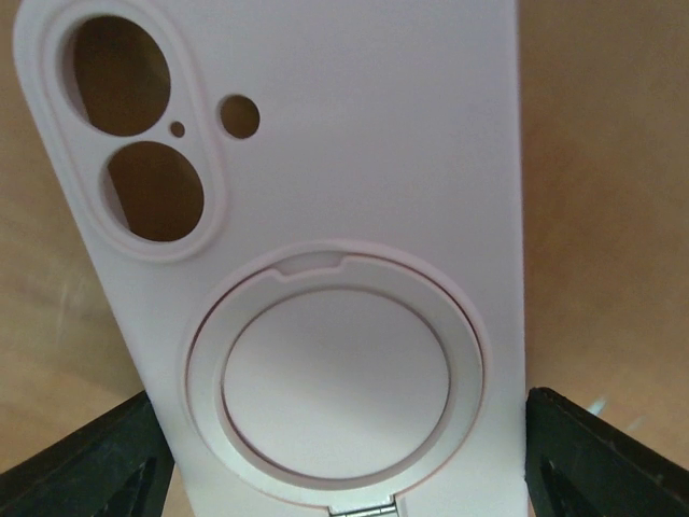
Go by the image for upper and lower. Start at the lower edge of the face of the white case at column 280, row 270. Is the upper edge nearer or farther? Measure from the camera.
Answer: Nearer
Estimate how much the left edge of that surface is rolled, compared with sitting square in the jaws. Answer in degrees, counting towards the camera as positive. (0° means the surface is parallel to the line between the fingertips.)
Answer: 2
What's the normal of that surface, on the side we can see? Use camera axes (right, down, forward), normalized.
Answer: x=0.04, y=0.30, z=-0.95
